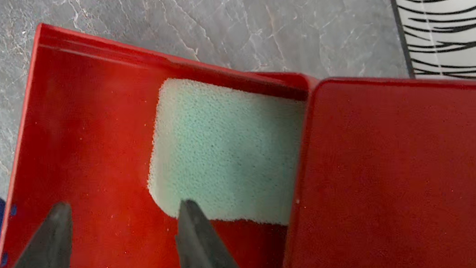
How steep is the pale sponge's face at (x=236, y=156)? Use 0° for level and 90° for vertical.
4°.
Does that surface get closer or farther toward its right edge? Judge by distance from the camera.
Farther.
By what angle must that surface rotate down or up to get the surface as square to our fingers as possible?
Turn it 30° down.
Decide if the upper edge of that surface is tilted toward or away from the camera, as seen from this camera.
Toward.
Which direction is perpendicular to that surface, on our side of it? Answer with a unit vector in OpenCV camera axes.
[0.51, 0.19, -0.84]
